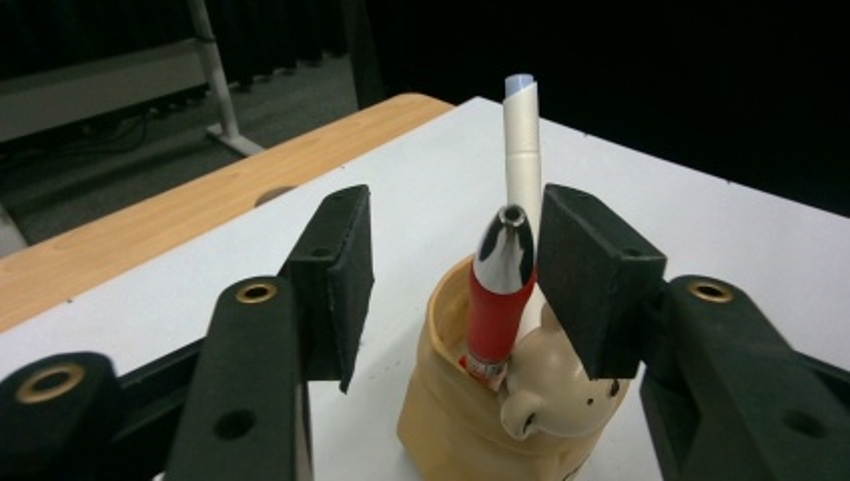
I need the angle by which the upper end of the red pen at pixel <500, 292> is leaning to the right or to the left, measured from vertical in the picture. 11 degrees right
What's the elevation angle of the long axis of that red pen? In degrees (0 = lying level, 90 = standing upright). 73 degrees
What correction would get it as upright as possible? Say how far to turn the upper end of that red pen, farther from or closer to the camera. turn it 17 degrees farther from the camera
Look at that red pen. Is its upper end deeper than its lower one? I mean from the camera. no
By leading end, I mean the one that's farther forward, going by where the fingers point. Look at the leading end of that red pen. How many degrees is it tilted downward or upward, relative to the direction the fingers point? 51 degrees down
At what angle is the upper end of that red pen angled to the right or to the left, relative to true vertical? 0 degrees
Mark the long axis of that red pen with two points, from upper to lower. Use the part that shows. <517, 205> and <482, 380>
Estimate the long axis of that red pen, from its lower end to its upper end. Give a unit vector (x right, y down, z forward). [-0.05, -0.56, -0.83]
